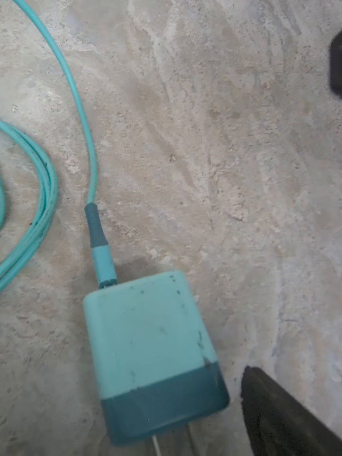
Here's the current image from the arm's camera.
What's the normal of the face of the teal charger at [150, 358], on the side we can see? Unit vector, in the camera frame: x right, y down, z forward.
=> (0.21, -0.39, -0.90)
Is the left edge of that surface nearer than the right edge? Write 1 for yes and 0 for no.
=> 1
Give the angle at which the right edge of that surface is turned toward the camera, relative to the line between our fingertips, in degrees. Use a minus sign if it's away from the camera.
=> -2
